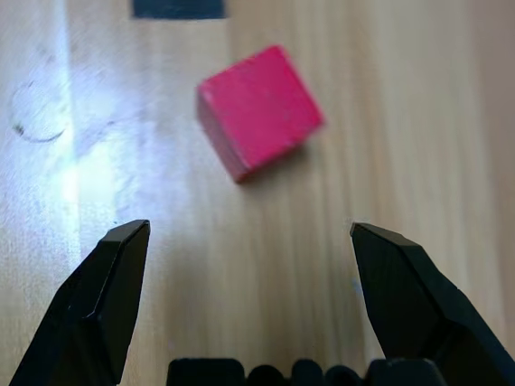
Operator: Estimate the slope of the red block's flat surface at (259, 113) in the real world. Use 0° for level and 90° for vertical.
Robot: 2 degrees
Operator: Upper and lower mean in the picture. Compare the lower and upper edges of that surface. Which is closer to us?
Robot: the lower edge
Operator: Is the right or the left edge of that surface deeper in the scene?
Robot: the right edge
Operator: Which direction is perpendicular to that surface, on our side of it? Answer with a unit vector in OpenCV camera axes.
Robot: (0.18, -0.13, -0.98)
